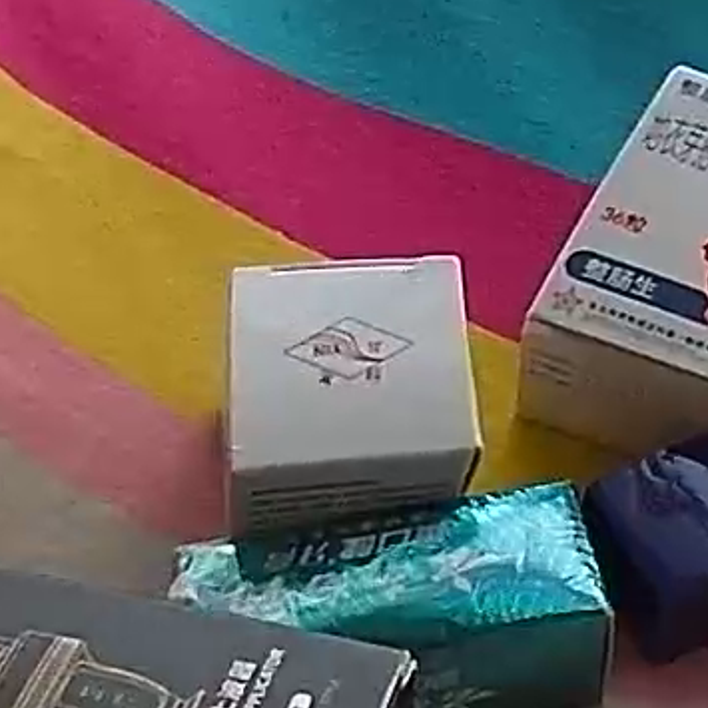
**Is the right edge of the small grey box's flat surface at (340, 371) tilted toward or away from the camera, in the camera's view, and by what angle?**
2° away from the camera.

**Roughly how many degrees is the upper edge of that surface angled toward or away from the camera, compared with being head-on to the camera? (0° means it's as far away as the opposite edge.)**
34° away from the camera.

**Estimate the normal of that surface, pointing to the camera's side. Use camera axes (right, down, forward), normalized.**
[0.04, -0.57, -0.82]

